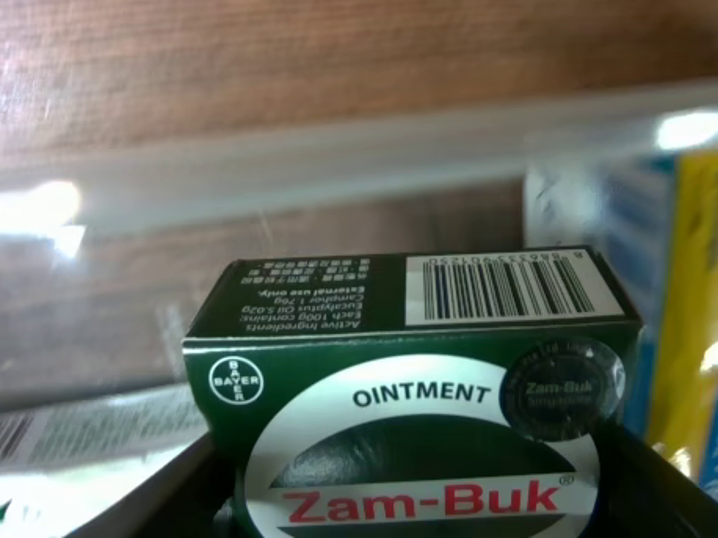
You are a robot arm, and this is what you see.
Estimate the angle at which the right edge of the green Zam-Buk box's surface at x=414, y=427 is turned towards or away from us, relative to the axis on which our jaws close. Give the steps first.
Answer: Normal (right, down, forward): [-0.09, 0.37, -0.93]
Line between the fingertips: [0.99, 0.01, -0.13]
Result: 2 degrees away.
